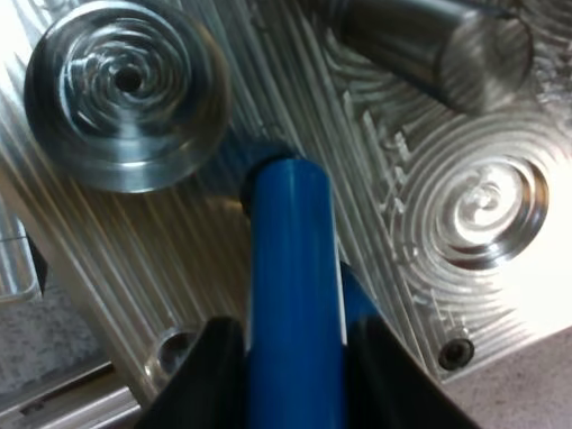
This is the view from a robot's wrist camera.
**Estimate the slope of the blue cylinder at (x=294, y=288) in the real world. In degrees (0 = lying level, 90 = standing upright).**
71 degrees

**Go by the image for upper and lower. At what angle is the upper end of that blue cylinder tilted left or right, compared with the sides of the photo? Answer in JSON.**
{"direction": "left", "degrees": 1}

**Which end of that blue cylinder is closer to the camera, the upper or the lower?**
lower

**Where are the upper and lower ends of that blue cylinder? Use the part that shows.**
(x=292, y=159) and (x=297, y=428)

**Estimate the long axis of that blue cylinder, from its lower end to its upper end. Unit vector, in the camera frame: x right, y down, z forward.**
(0.00, -0.64, 0.77)

